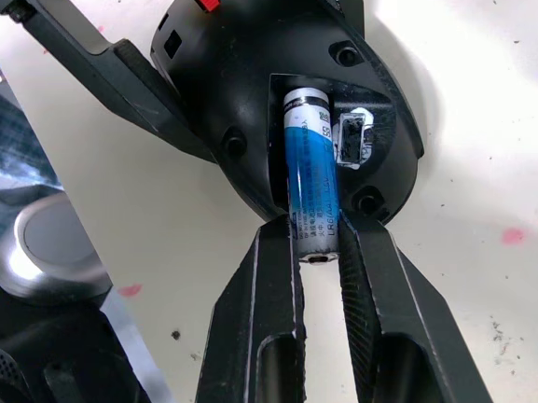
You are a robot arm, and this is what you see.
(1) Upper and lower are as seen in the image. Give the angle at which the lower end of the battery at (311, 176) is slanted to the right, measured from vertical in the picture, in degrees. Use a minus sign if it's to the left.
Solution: 4
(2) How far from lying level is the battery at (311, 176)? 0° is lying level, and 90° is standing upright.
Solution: 8 deg
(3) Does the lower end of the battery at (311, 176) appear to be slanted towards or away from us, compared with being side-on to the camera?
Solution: towards
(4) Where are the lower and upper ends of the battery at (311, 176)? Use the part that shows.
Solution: (318, 262) and (305, 87)
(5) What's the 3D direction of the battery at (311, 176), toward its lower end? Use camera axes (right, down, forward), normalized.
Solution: (0.04, 0.96, -0.28)
